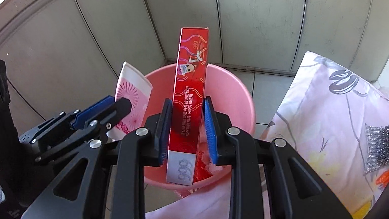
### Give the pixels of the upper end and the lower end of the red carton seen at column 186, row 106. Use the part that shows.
column 194, row 26 and column 178, row 184

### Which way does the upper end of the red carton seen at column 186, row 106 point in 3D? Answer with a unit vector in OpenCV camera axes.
x=0.10, y=-0.99, z=-0.07

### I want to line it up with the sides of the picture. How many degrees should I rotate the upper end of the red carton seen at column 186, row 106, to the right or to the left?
Turn it to the left by 6 degrees

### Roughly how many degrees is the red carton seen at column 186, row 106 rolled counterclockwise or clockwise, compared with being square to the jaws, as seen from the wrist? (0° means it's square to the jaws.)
Clockwise by 6 degrees

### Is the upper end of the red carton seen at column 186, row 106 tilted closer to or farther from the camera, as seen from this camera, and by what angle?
Closer to the camera by 4 degrees

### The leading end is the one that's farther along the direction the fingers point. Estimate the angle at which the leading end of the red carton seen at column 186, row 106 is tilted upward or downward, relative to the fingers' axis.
Upward by 62 degrees

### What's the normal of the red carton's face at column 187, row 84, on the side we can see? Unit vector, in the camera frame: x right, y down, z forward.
x=-0.03, y=0.08, z=-1.00

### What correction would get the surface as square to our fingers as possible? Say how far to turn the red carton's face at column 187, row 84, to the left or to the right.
Turn it to the right by 5 degrees

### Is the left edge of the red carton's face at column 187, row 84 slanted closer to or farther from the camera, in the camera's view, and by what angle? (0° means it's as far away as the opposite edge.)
Farther from the camera by 4 degrees

